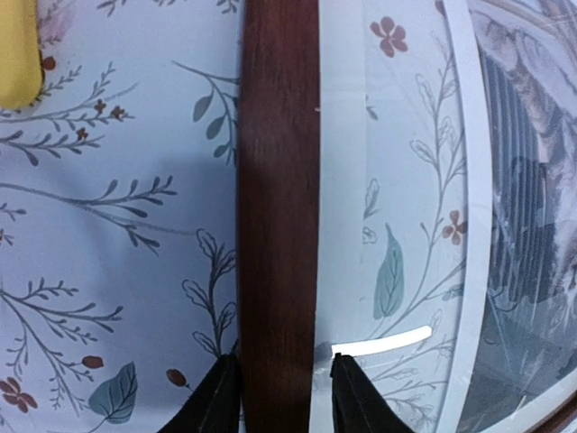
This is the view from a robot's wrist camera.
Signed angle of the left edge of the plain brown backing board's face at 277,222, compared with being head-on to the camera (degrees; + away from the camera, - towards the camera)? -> -7
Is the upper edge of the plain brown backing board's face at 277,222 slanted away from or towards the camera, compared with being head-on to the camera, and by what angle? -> 5° towards
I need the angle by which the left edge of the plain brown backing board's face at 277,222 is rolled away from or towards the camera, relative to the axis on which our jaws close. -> 9° towards
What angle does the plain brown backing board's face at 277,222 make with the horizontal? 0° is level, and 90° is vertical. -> 4°
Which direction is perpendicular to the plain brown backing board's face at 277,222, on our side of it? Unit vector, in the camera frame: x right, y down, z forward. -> (0.16, 0.07, -0.98)
